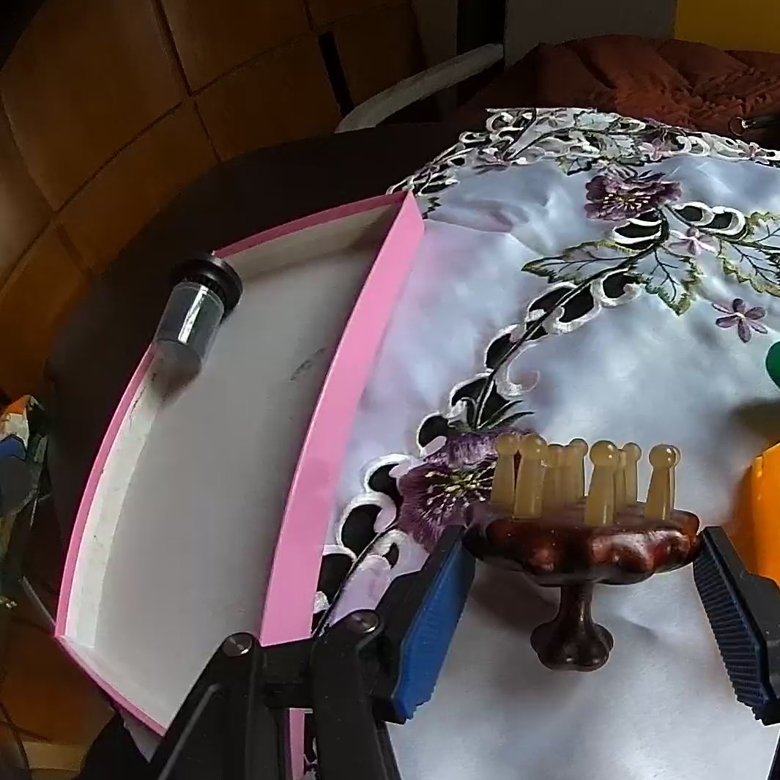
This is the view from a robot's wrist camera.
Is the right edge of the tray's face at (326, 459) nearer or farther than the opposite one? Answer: farther
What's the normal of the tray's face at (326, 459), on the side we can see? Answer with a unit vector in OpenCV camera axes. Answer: (0.93, 0.01, -0.38)
